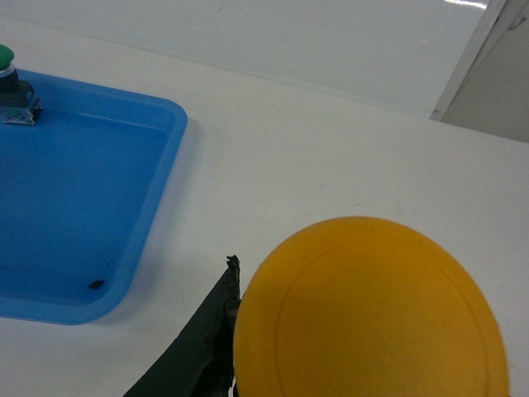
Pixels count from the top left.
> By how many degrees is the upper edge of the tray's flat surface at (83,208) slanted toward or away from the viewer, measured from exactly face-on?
36 degrees away
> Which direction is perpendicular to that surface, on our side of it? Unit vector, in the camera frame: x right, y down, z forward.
[0.16, -0.59, -0.79]
